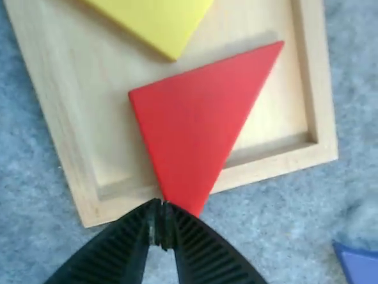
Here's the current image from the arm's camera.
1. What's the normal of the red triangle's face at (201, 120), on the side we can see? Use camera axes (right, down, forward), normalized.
(0.10, 0.12, -0.99)
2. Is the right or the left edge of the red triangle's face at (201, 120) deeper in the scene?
The right edge.
